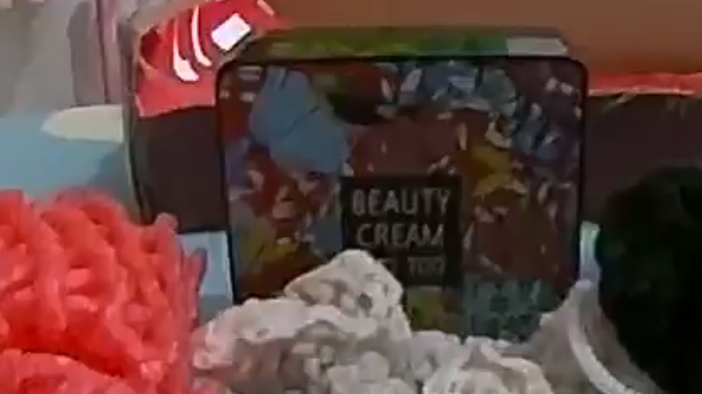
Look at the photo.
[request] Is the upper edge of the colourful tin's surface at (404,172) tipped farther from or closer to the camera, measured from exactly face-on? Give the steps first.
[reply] Normal (right, down, forward): [-0.10, 0.28, -0.96]
Result: closer
